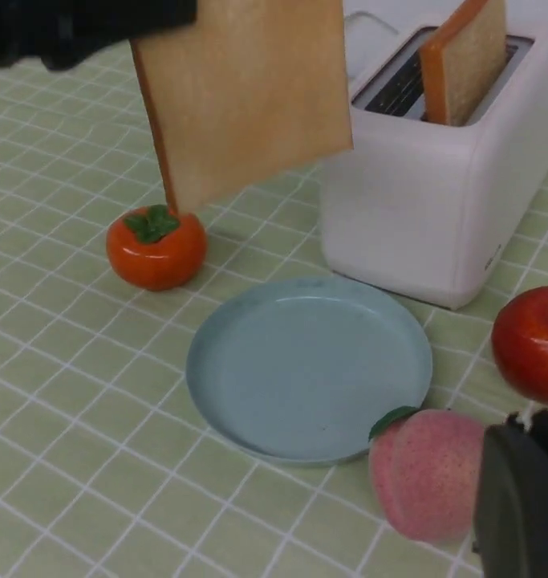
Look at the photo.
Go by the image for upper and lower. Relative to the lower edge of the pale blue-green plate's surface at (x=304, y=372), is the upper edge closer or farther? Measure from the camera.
farther
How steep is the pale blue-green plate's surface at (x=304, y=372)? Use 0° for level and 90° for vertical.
2°
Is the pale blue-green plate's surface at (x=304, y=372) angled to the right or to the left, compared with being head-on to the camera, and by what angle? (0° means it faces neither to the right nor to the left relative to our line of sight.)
5° to the left
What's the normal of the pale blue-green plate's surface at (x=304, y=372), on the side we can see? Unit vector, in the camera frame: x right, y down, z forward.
[-0.10, -0.71, -0.69]
